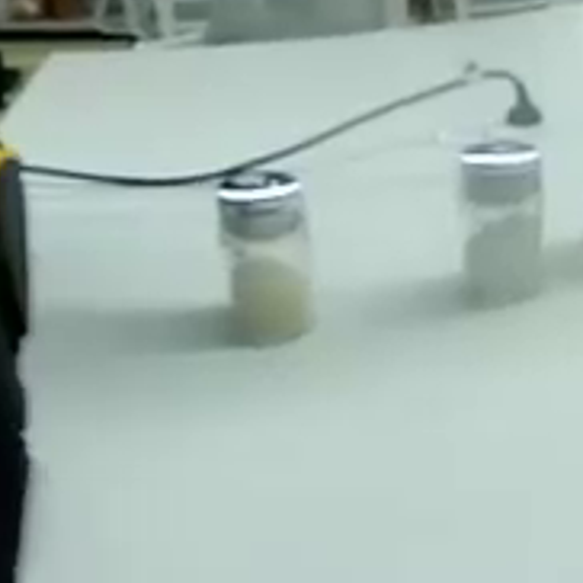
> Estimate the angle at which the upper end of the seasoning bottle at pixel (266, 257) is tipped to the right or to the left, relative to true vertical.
1° to the left
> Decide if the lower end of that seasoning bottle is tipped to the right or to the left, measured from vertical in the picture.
to the right
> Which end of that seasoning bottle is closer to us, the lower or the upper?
the upper end
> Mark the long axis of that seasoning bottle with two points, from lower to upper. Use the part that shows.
(280, 343) and (254, 171)
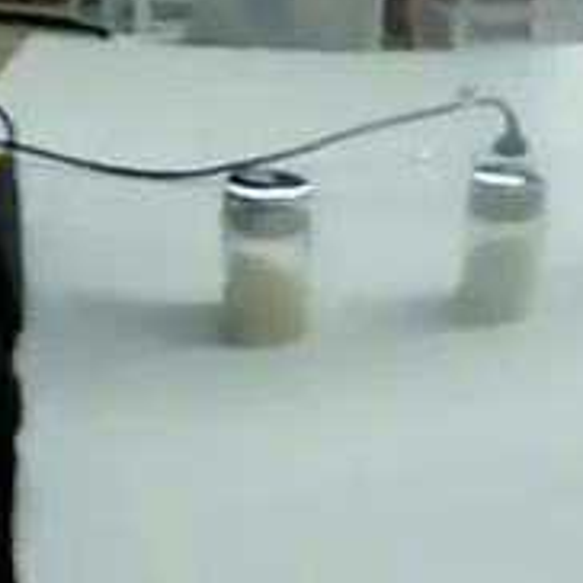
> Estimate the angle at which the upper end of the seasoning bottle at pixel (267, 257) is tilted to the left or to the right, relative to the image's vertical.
2° to the left
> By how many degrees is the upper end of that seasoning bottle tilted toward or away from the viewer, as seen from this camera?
26° toward the viewer
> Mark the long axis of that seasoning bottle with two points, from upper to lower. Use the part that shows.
(265, 168) and (270, 346)
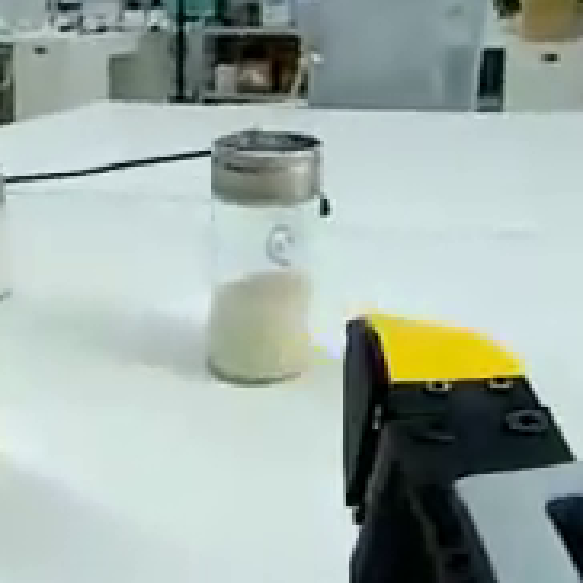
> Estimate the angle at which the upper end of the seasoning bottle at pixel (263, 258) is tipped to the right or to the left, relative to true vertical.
1° to the left
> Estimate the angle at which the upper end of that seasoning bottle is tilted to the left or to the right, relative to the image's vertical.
1° to the right
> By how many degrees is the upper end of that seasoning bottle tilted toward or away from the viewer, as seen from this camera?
23° toward the viewer
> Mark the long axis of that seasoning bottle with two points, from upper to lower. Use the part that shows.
(264, 132) and (258, 383)
